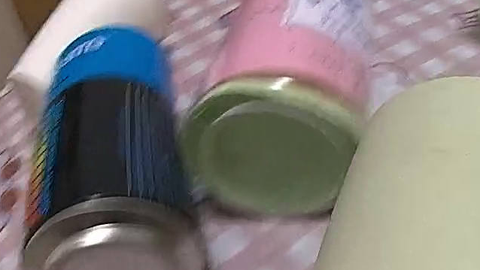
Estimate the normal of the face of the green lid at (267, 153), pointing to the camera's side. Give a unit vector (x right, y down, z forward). [-0.17, 0.66, -0.73]
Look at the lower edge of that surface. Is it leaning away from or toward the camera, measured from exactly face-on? Away.
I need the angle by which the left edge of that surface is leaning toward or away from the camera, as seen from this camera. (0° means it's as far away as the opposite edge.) Away by 10°.
